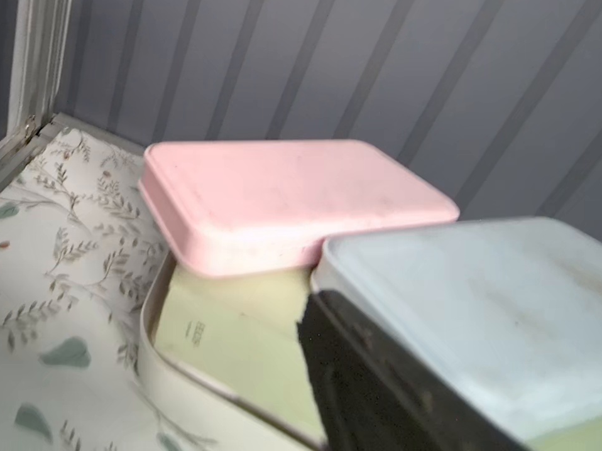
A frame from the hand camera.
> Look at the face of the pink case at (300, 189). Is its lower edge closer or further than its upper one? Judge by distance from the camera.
Closer.
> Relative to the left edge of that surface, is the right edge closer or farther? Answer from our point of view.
Farther.
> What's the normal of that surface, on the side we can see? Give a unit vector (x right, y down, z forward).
(0.36, -0.76, -0.54)
